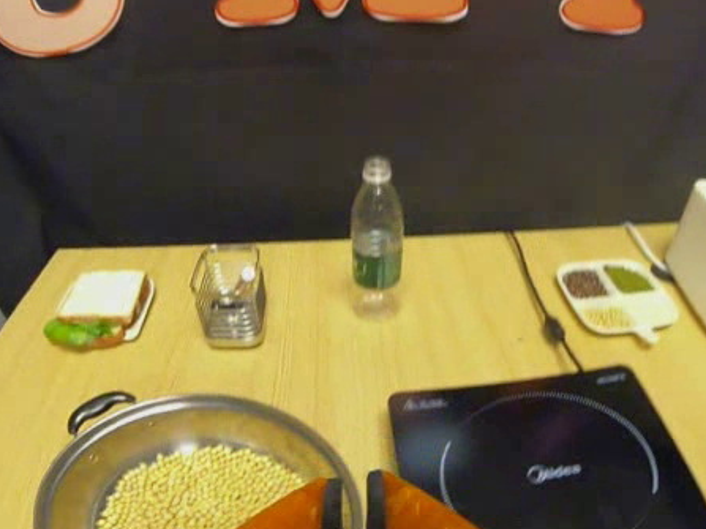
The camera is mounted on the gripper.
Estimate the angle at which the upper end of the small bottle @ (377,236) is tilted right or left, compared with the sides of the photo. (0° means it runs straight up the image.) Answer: 1° right
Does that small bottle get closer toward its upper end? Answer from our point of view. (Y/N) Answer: Y
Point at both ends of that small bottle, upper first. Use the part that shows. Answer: (378,157) and (374,316)
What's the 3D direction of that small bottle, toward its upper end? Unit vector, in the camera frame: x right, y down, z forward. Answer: x=0.00, y=-0.90, z=-0.44
